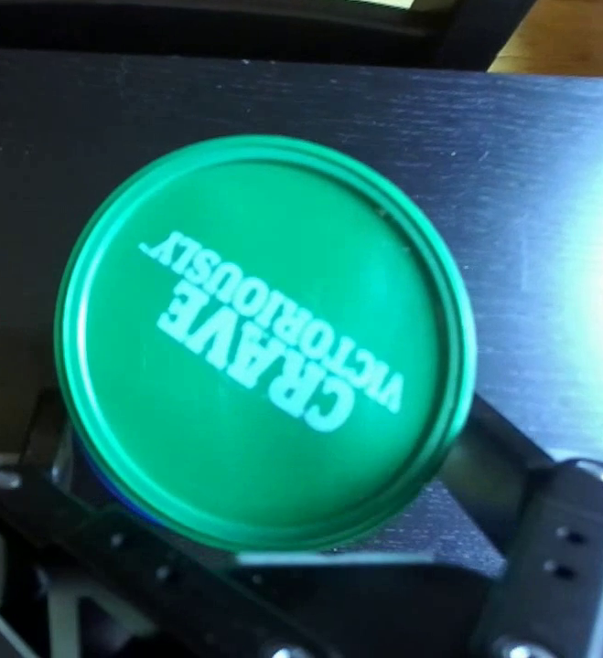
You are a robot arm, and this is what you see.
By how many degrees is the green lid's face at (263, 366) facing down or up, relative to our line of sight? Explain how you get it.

Normal (right, down, forward): [0.25, -0.20, -0.95]
Result: 9° up.

